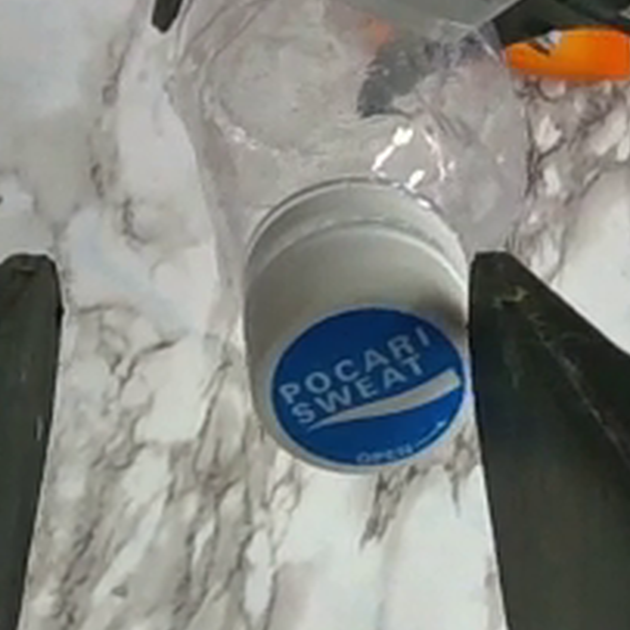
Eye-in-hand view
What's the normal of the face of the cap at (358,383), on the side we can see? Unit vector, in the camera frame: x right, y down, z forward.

x=-0.04, y=0.62, z=-0.78

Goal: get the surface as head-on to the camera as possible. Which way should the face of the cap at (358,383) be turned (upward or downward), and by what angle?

Turn it up by 41°.

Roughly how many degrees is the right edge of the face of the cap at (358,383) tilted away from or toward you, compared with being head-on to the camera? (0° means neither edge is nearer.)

Toward by 1°.

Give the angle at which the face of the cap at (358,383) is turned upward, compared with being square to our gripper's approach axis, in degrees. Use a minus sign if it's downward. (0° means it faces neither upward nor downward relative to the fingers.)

20

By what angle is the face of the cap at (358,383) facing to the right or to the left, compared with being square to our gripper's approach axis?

Left by 3°.

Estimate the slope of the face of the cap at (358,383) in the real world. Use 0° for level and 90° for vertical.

51°.

